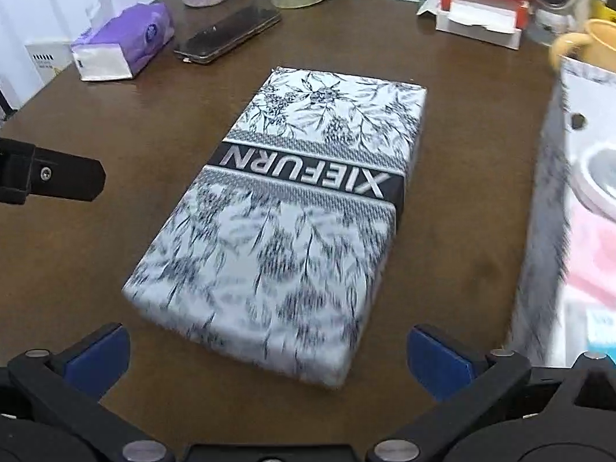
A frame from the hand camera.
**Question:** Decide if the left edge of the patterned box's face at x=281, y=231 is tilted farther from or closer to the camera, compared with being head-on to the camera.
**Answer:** farther from the camera

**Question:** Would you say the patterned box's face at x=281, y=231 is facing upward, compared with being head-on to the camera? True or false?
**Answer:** true

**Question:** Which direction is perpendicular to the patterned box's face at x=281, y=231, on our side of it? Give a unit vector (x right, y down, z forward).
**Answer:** x=-0.09, y=-0.60, z=-0.79

